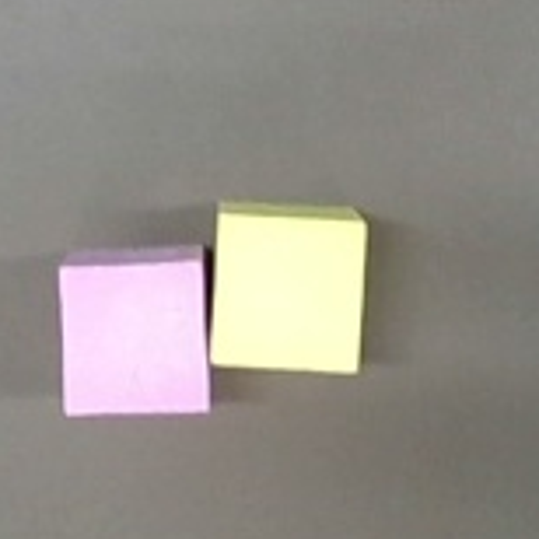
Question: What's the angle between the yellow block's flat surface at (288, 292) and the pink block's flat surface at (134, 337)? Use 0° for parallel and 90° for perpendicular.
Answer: 1°

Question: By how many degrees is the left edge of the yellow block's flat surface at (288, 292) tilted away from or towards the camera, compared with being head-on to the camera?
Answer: 4° towards the camera

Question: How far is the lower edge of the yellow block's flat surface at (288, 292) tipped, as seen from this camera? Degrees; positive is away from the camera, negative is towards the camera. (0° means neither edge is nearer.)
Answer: 9

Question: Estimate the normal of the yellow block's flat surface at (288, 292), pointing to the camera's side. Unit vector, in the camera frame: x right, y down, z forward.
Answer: x=0.06, y=0.14, z=-0.99

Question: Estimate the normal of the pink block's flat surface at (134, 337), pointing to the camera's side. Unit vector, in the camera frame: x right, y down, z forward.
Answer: x=0.03, y=0.14, z=-0.99

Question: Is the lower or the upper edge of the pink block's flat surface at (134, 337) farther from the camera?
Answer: The lower edge

